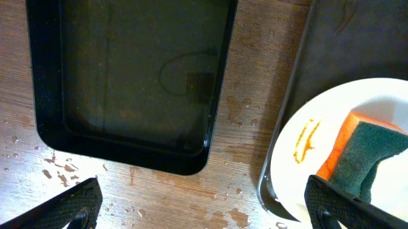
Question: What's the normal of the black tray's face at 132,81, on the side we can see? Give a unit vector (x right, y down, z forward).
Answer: x=-0.08, y=0.27, z=-0.96

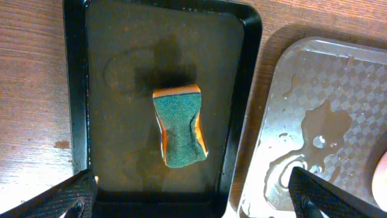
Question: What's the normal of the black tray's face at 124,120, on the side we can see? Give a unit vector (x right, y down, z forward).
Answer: x=0.13, y=0.28, z=-0.95

